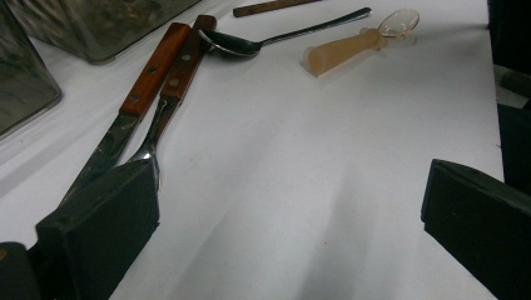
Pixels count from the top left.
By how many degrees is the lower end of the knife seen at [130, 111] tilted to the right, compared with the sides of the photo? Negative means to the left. -31
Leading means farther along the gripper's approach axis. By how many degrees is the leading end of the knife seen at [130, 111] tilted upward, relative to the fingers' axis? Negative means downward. 39
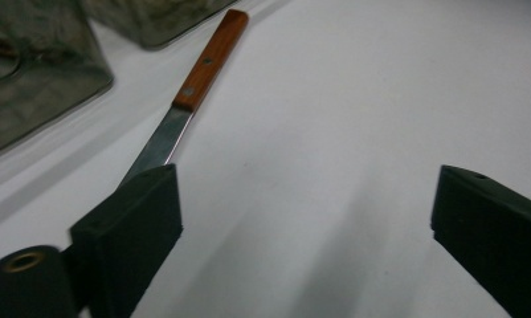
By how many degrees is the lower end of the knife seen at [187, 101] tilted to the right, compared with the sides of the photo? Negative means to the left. -31
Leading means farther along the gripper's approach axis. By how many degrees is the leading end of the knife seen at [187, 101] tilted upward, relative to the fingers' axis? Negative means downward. 42
